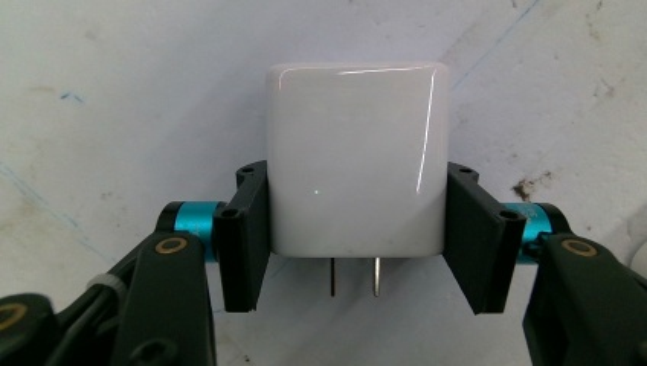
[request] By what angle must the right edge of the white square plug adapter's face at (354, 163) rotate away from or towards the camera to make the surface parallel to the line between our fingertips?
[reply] Turn it 3° away from the camera.
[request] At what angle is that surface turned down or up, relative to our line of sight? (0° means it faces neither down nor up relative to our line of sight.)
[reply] 4° down.
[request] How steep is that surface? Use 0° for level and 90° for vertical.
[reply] 2°.
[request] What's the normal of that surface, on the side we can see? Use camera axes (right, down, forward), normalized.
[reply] (-0.05, 0.13, -0.99)
